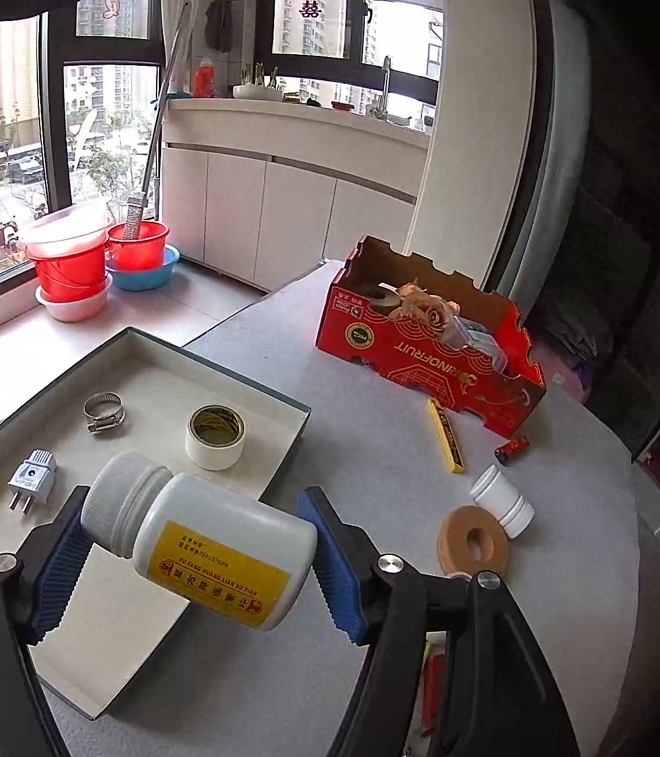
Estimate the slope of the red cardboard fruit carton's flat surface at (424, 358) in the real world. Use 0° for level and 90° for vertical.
88°
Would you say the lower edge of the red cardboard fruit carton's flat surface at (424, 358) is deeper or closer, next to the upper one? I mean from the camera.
deeper
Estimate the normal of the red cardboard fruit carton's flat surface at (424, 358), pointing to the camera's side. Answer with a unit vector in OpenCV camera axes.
[-0.28, 0.58, -0.77]
